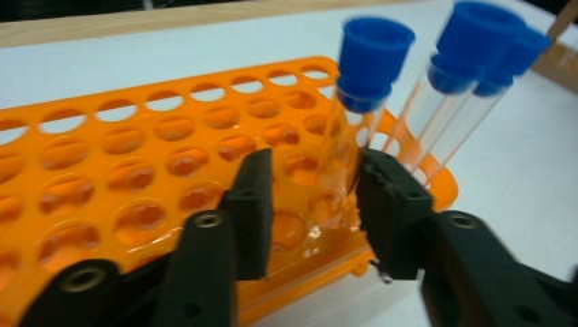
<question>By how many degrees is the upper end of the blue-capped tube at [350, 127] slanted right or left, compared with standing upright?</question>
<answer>3 degrees left</answer>
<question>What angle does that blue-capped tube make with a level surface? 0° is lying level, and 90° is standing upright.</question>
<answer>84 degrees</answer>
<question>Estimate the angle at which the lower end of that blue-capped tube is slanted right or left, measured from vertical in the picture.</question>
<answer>16 degrees left</answer>
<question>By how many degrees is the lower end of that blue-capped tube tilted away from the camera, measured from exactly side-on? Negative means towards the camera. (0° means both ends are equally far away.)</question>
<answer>51</answer>
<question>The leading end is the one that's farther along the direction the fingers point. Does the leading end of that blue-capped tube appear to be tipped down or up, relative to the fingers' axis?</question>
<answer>down</answer>
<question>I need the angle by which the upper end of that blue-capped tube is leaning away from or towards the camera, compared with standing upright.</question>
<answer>5 degrees towards</answer>
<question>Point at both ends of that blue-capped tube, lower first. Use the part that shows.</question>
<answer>[322, 225] and [381, 18]</answer>
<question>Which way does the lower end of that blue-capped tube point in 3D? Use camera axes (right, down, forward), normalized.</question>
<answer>[-0.04, 0.61, 0.80]</answer>
